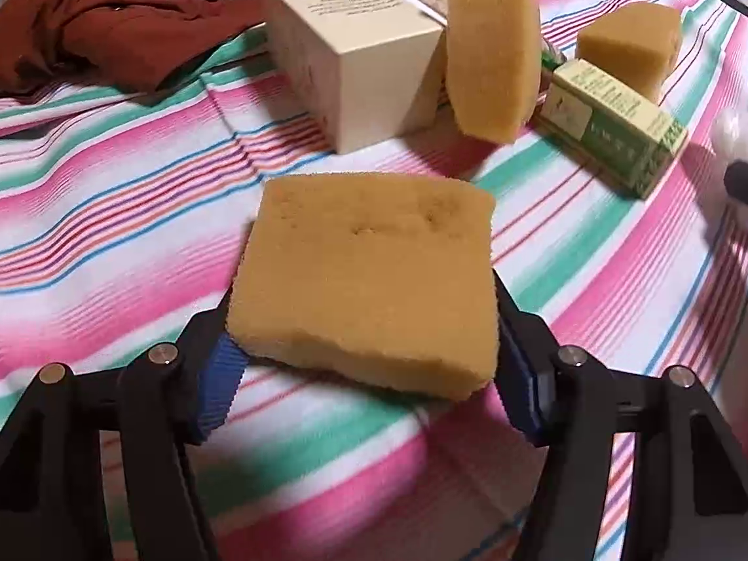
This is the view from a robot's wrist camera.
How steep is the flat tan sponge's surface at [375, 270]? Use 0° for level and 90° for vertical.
7°.
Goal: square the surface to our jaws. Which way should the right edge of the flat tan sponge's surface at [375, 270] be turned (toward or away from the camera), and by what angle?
Turn it 6° away from the camera.
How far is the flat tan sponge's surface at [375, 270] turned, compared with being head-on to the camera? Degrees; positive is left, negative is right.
4
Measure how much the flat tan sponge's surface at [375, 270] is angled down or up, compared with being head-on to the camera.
33° up.
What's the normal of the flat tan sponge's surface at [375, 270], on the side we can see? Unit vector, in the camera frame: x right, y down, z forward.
(-0.07, -0.52, -0.85)
